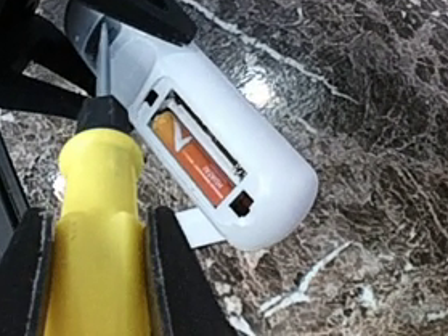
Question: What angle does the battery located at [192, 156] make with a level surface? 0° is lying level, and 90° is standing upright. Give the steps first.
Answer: Ends: upper [158, 113]; lower [226, 198]
Axis, lower to upper (right, down, forward): (-0.62, -0.76, 0.20)
Up: (-0.21, -0.28, -0.94)
Result: 9°

